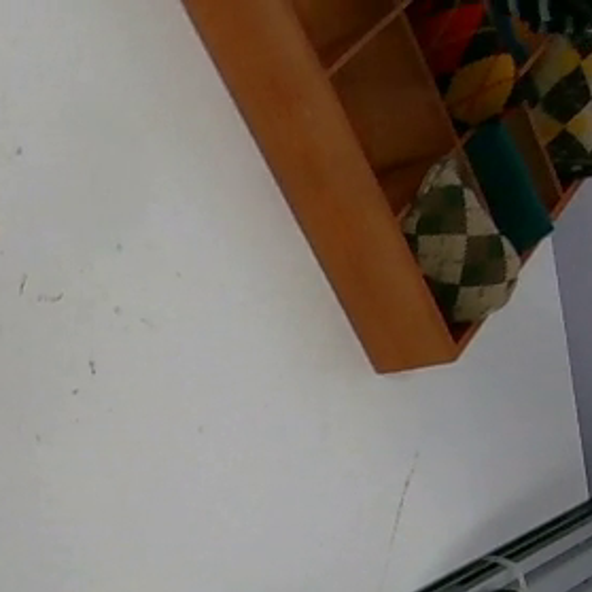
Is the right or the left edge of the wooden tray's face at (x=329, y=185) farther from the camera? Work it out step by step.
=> Normal (right, down, forward): (-0.41, 0.51, -0.76)
Result: Left
